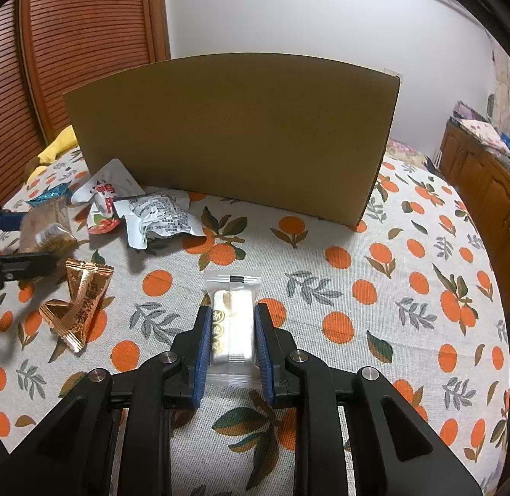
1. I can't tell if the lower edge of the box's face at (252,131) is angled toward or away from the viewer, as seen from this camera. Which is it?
Away
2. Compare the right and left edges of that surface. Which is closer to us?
The right edge
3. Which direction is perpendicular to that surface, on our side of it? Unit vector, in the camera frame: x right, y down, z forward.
x=-0.30, y=0.73, z=-0.61
